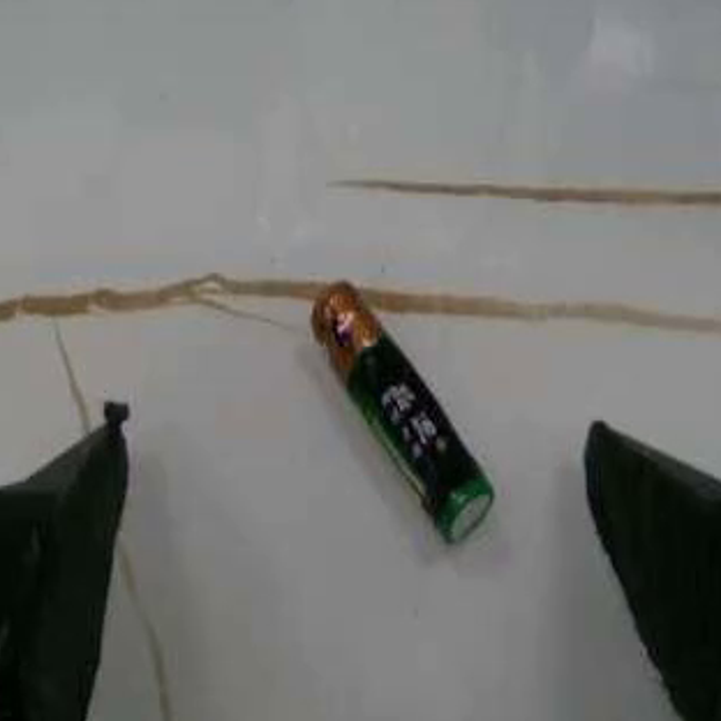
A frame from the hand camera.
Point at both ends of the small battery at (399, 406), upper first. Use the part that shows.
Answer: (323, 290) and (476, 525)
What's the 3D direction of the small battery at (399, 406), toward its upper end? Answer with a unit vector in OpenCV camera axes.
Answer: [-0.54, -0.63, 0.56]
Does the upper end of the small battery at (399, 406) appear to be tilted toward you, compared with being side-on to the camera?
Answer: no
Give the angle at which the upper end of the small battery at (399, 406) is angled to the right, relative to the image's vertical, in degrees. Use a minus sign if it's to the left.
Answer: -33
